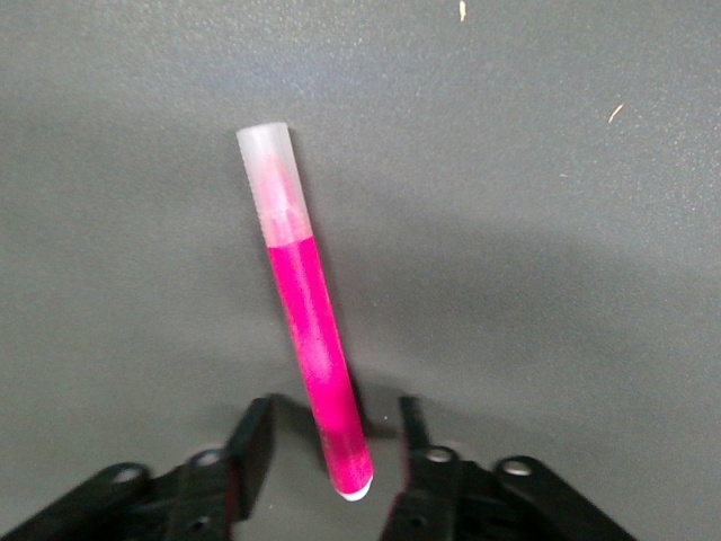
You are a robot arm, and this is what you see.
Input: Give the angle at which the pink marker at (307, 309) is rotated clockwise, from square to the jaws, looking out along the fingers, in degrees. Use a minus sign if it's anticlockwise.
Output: -12
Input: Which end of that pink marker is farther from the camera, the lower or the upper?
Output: lower
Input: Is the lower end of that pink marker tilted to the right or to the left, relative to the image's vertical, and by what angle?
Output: 15° right
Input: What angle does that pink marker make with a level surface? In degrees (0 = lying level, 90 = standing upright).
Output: 4°
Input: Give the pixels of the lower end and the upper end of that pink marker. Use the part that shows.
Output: (360, 498) and (257, 125)
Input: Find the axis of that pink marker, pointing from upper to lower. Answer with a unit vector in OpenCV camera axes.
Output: x=0.23, y=0.95, z=0.18
